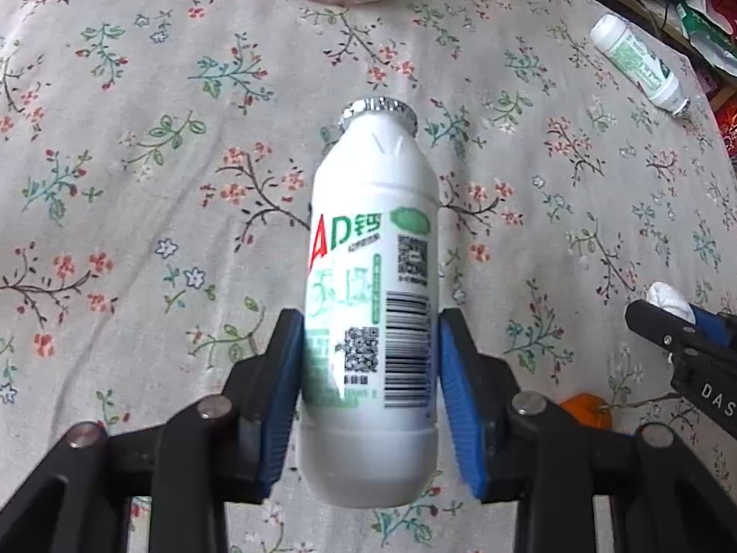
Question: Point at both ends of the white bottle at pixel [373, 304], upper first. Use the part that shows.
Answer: [376, 97] and [369, 508]

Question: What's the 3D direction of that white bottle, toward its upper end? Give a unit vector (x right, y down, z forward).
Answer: [0.02, -0.97, 0.24]

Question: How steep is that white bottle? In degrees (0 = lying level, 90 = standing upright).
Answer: 3°.

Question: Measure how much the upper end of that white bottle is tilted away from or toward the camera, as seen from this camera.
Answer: Away from the camera by 13°.

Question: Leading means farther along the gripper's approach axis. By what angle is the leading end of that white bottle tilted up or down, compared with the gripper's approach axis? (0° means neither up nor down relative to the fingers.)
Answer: Up by 53°.

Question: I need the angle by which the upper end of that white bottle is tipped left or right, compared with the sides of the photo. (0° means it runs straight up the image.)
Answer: Right by 1°.

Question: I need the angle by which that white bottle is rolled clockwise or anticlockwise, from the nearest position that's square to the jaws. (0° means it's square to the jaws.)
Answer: Clockwise by 1°.

